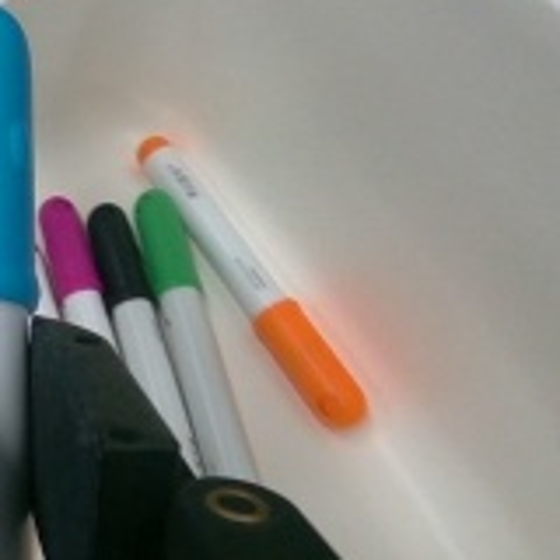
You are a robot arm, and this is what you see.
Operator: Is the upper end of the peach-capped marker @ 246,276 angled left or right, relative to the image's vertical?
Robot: left
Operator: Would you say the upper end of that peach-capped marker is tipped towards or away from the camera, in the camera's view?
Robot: away
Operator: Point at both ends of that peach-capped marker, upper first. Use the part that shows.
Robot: 146,139 and 354,423
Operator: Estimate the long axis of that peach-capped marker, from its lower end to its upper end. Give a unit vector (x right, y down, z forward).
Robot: (-0.54, -0.79, 0.30)
